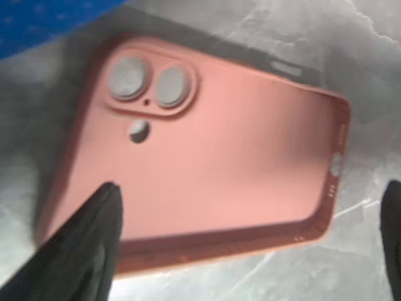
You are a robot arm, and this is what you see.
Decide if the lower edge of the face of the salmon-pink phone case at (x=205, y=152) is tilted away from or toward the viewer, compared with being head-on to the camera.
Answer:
Away from the viewer
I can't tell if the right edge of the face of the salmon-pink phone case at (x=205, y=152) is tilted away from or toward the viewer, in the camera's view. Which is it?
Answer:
Away from the viewer
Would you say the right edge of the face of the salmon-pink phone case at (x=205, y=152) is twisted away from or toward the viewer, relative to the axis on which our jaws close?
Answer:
Away from the viewer
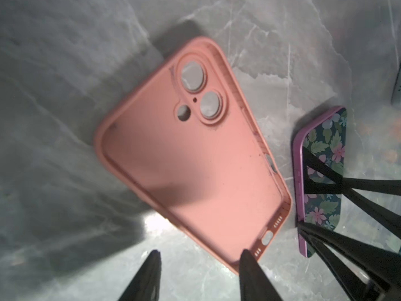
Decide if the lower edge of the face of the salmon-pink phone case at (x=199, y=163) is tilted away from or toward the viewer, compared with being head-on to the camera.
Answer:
Away from the viewer
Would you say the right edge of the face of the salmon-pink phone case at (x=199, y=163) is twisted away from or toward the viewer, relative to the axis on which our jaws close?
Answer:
Away from the viewer
